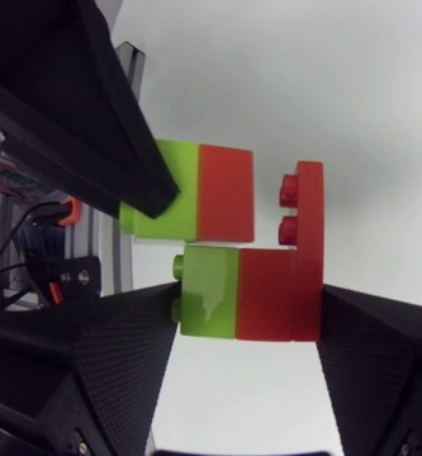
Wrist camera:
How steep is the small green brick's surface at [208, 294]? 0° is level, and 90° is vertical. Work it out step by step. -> Normal (right, down, forward): [-0.19, -0.12, -0.97]
Up: [-0.57, -0.13, -0.81]
Result: 24 deg
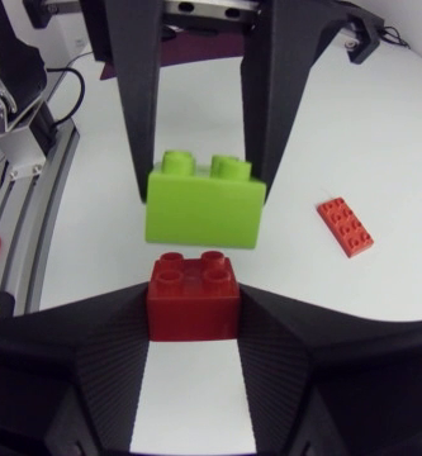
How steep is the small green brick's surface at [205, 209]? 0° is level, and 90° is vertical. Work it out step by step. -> Normal (right, down, forward): [0.09, 0.30, -0.95]
Up: [-0.07, -0.56, -0.82]
Result: 53 deg
